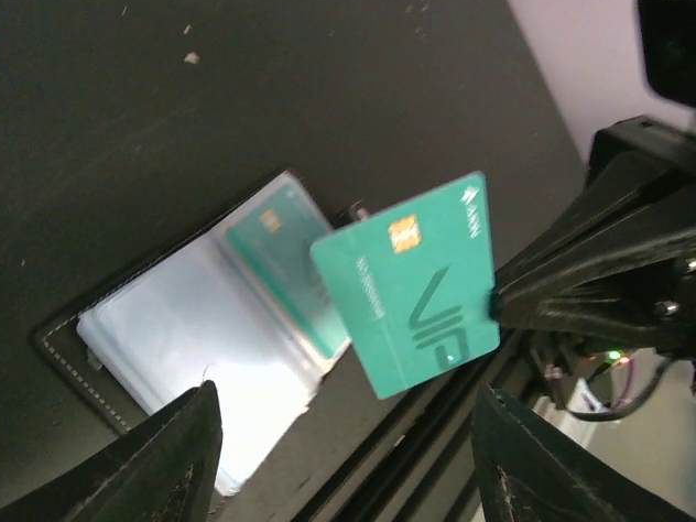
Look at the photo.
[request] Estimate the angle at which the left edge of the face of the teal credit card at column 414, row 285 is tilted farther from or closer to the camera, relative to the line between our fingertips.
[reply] 15° closer
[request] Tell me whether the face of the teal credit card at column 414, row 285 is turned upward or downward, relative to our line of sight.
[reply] Down
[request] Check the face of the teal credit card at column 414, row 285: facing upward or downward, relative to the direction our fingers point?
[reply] Down
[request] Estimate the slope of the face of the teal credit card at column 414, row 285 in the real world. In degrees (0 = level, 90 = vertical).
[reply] 53°
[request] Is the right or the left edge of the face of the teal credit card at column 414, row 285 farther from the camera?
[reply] Right
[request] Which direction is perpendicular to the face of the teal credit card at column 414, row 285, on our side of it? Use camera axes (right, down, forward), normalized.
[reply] (0.26, 0.55, -0.79)
